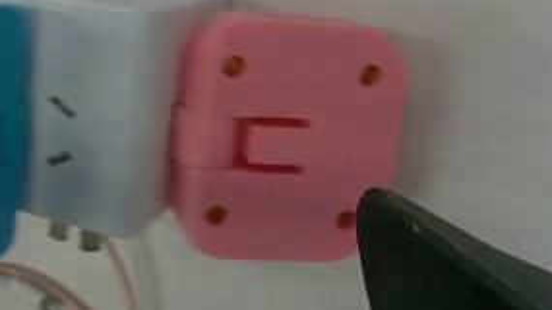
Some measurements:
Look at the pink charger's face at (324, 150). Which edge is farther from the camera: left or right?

Right

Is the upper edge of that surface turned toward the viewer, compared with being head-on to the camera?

Yes

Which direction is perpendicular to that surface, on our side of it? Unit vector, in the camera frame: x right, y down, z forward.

x=0.27, y=0.26, z=-0.93

